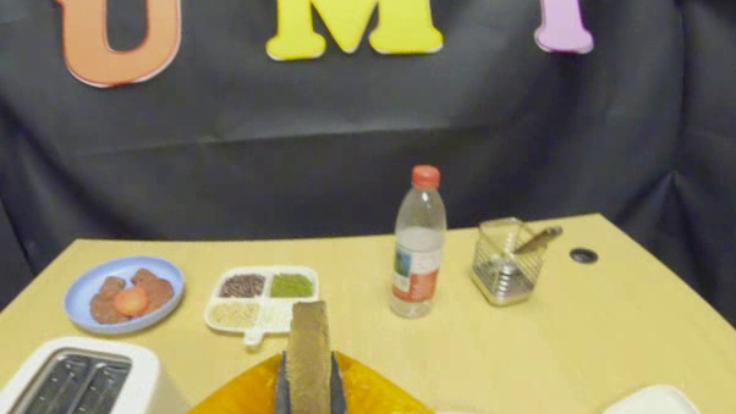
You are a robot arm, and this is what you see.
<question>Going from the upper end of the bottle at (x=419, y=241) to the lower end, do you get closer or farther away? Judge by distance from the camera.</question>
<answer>Farther away.</answer>
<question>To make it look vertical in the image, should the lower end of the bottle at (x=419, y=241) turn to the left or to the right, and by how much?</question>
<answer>Turn it to the right by 5 degrees.</answer>
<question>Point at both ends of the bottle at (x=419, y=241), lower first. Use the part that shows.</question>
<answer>(x=410, y=317) and (x=425, y=165)</answer>
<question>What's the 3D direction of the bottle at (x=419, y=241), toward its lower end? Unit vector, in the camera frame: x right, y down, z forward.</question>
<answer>[-0.02, 0.95, 0.31]</answer>
